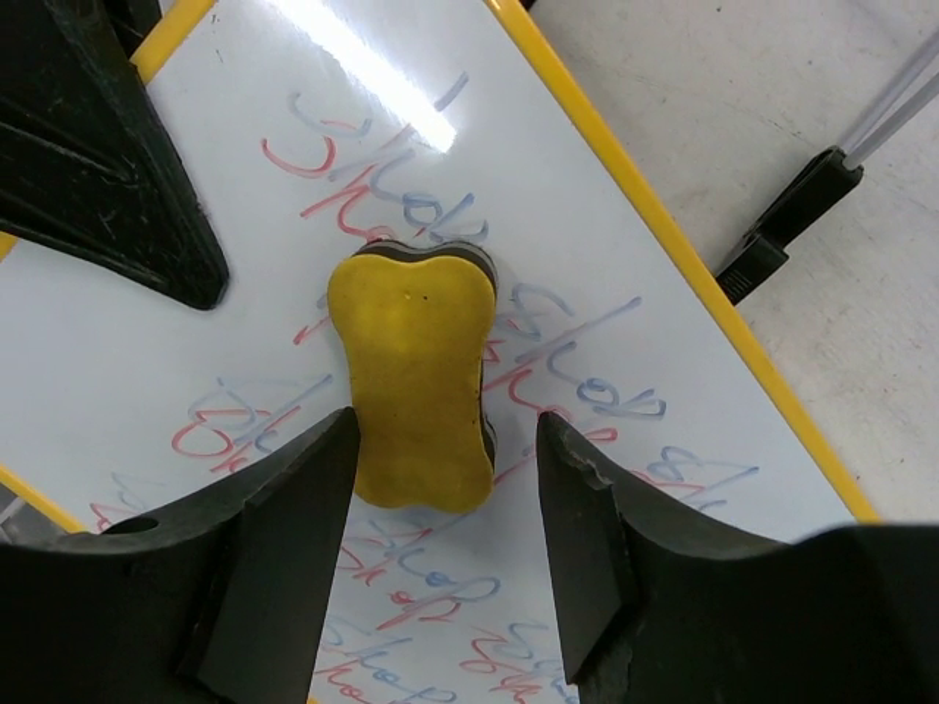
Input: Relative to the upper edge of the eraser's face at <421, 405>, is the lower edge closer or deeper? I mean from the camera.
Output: Deeper.
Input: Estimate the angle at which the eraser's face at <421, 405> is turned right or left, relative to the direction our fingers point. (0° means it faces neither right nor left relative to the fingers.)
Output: 7 degrees left.
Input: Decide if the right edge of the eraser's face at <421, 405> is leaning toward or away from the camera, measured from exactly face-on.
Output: Toward.
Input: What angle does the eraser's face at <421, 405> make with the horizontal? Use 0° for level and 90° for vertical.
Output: 22 degrees.
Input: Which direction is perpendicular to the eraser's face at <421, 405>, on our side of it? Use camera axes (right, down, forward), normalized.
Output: (-0.12, 0.37, -0.92)
